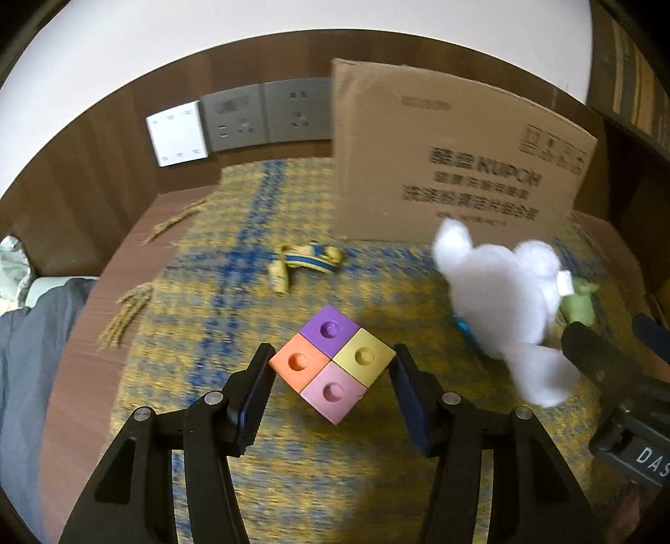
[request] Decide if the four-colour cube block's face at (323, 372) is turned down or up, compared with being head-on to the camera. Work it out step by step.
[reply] Normal (right, down, forward): x=-0.04, y=-0.61, z=-0.79
Result: Up
